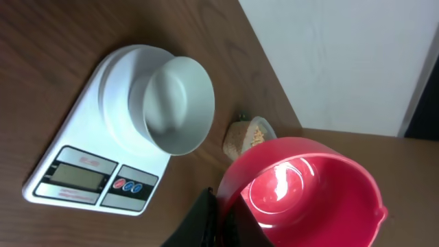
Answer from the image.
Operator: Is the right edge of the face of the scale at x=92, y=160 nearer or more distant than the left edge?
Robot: More distant
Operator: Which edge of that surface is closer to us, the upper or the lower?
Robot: Upper
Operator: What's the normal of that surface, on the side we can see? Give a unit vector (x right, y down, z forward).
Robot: x=0.78, y=0.20, z=-0.60
